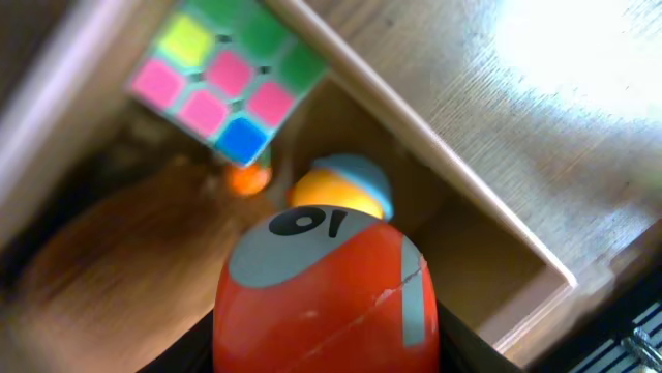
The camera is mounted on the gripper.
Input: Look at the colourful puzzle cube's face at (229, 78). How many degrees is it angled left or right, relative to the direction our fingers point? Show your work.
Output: Normal (right, down, forward): x=0.11, y=0.34, z=-0.93
Fingers: x=0.00, y=-0.44, z=0.90
Result: Right by 7°.
